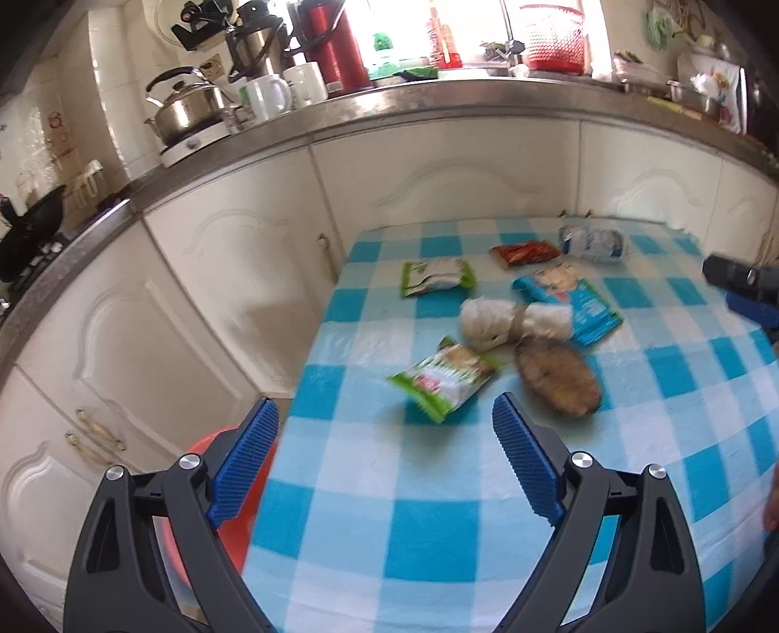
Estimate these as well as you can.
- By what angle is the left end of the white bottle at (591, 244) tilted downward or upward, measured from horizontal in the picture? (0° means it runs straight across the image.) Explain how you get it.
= Ends: left (558, 239); right (623, 249)
Result: 9 deg up
